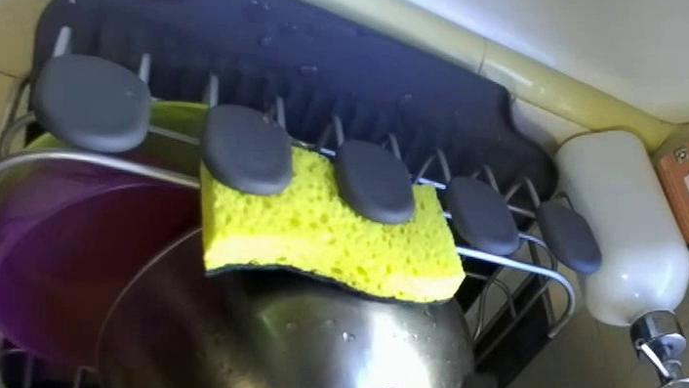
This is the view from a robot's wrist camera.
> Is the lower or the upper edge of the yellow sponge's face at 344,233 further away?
Upper.
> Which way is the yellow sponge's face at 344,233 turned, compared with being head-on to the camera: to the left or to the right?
Right.
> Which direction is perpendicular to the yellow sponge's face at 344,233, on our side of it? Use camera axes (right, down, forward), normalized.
(0.33, -0.72, -0.61)
